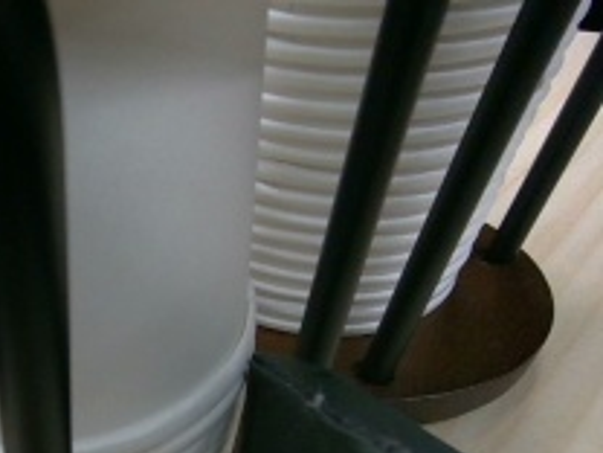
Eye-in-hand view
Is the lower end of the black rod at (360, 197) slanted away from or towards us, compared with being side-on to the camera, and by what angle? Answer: Away by 28°
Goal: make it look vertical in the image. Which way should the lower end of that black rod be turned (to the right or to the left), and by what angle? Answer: Turn it right by 16°
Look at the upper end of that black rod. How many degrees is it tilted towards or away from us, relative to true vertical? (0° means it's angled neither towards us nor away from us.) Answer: Away by 2°
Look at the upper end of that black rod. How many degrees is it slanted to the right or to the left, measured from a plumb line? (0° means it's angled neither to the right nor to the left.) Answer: Left by 2°
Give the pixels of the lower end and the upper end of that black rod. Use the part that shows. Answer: (313, 363) and (416, 1)
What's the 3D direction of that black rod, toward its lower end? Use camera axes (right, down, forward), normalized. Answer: [-0.15, 0.86, 0.49]
